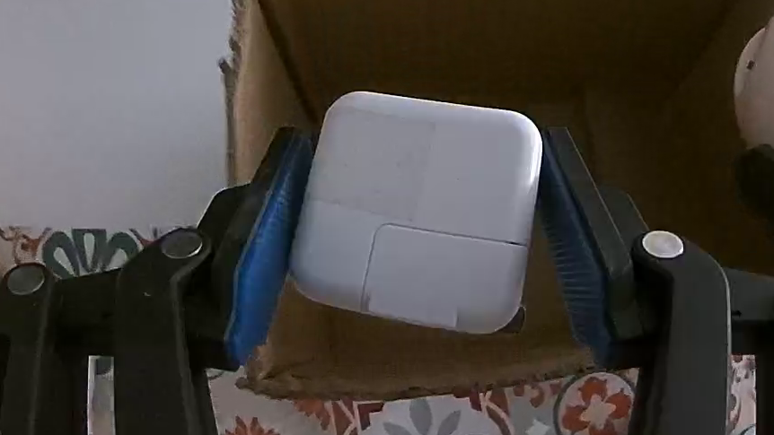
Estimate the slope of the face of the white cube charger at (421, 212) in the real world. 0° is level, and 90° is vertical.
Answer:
7 degrees
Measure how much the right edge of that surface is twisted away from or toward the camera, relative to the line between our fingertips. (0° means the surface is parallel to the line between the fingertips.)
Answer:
toward by 7 degrees
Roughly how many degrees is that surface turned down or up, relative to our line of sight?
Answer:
up by 12 degrees
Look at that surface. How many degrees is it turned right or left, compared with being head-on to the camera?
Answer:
left by 6 degrees
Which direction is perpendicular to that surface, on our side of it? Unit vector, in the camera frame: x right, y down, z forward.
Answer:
x=-0.16, y=-0.19, z=-0.97
